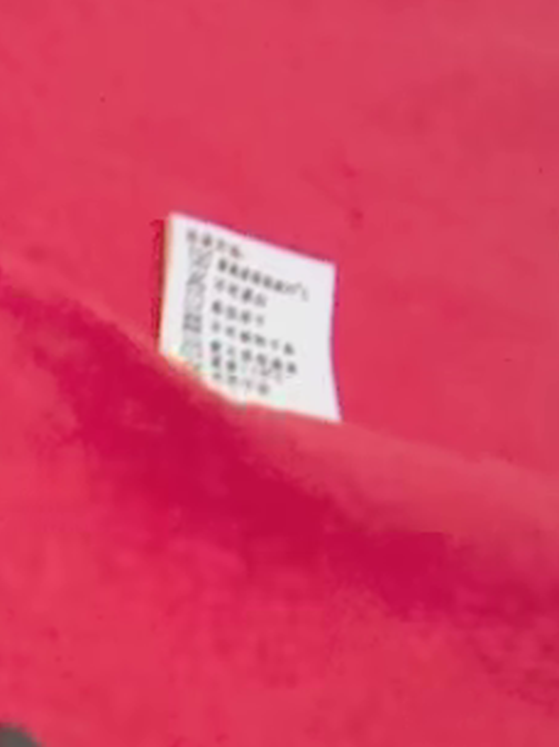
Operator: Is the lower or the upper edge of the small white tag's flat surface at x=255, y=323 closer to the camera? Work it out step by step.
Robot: Normal (right, down, forward): [0.61, -0.45, -0.65]
Result: lower
